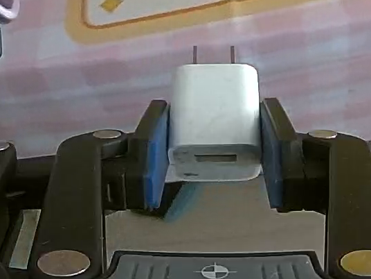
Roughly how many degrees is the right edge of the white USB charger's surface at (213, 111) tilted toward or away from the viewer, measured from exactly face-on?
6 deg toward
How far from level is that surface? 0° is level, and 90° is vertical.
5 deg
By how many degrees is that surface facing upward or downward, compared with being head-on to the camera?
33 deg up
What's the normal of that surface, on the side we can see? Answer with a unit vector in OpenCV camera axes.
x=-0.13, y=-0.50, z=-0.86
